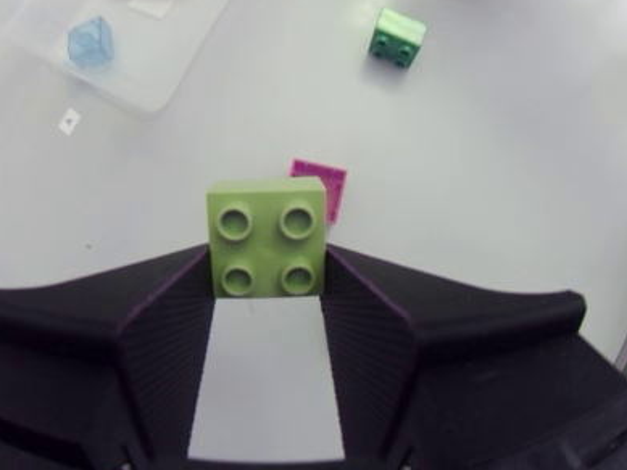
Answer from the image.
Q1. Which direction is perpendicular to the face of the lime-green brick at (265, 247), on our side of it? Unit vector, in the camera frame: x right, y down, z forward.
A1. (0.11, 0.27, -0.96)

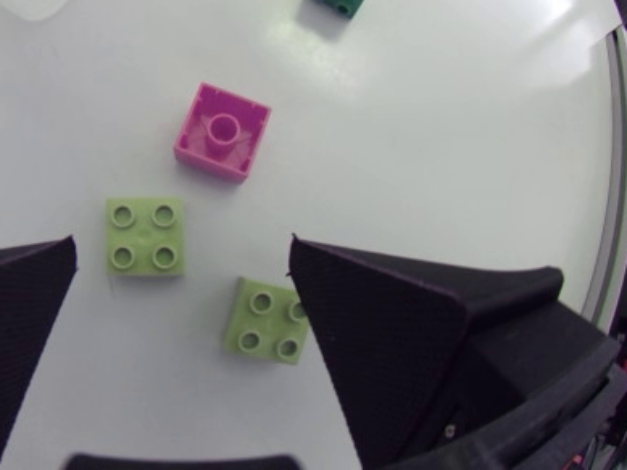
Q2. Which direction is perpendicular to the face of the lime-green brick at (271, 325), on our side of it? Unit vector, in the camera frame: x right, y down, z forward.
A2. (0.31, -0.09, -0.95)

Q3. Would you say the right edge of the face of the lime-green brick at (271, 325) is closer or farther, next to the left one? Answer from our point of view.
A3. farther

